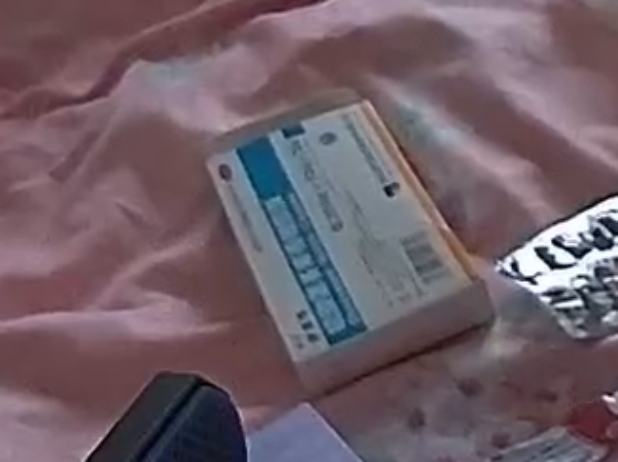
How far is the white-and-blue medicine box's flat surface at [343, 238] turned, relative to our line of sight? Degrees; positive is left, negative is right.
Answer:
15
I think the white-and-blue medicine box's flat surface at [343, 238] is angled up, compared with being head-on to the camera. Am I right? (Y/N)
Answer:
Y
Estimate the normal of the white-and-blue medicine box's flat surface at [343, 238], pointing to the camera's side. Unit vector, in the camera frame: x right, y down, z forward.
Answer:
x=-0.22, y=-0.64, z=-0.74
